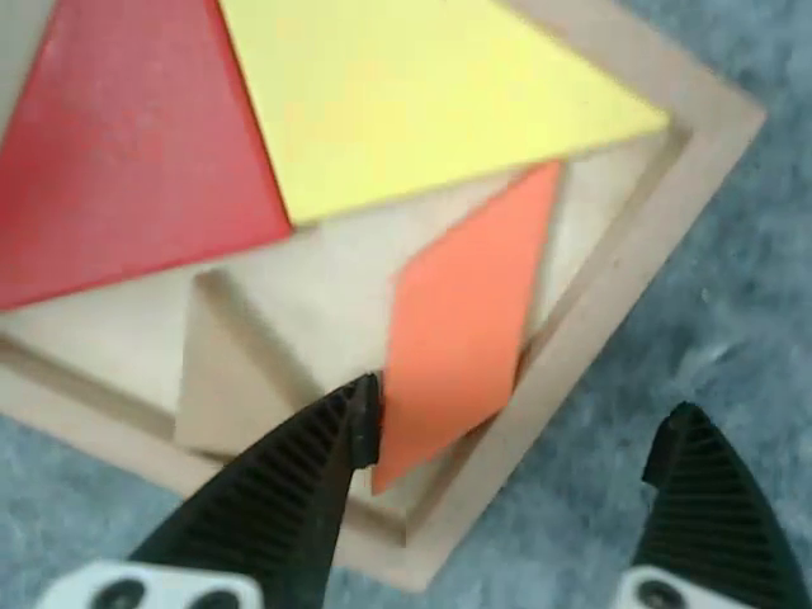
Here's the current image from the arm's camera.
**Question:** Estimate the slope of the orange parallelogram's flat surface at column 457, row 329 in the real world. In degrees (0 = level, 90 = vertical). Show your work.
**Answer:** Normal (right, down, forward): (0.00, 0.31, -0.95)
Up: (0.03, 0.30, -0.95)
Result: 2 degrees

